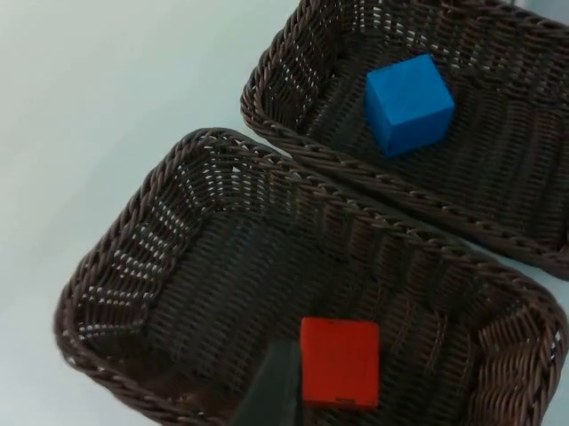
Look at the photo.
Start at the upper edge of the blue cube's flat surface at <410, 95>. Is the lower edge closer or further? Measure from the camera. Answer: Closer
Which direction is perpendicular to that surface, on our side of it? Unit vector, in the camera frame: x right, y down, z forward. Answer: (-0.06, -0.39, -0.92)
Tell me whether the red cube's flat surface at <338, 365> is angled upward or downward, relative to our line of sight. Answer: Up
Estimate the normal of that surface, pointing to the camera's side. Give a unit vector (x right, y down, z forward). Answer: (-0.06, -0.42, -0.91)
